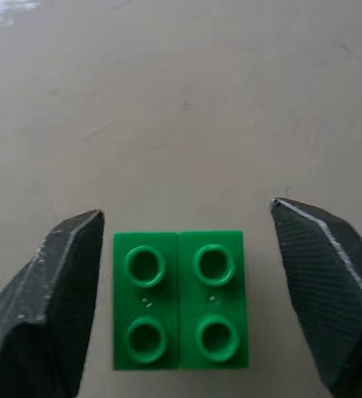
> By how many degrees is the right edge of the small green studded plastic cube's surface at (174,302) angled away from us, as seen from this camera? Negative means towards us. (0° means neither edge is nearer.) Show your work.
Normal (right, down, forward): x=0.06, y=-0.16, z=-0.98
Result: 2
